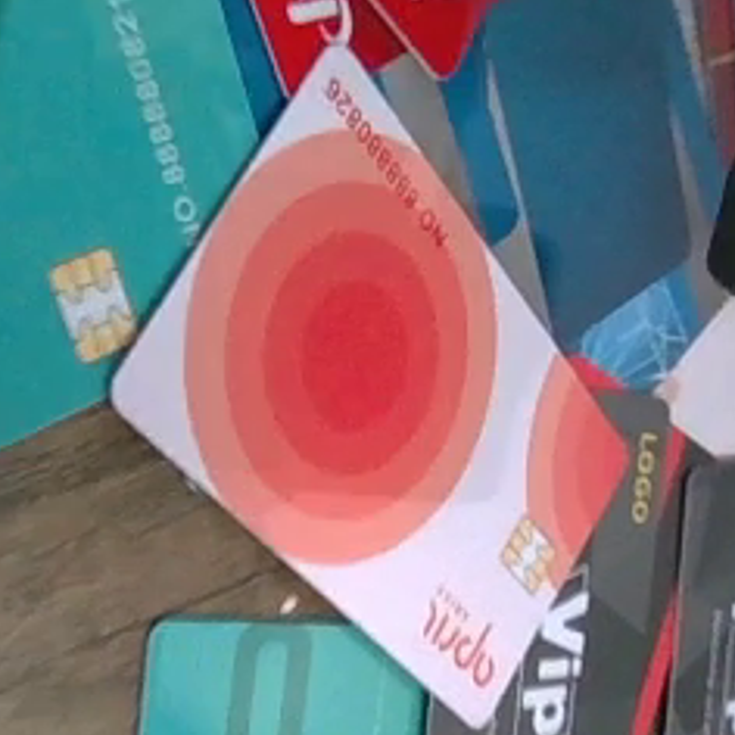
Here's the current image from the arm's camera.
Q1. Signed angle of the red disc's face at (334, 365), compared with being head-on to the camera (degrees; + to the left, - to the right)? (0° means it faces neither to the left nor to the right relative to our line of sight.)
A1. -41

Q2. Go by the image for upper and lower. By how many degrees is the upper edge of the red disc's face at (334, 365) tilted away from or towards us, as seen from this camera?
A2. 2 degrees towards

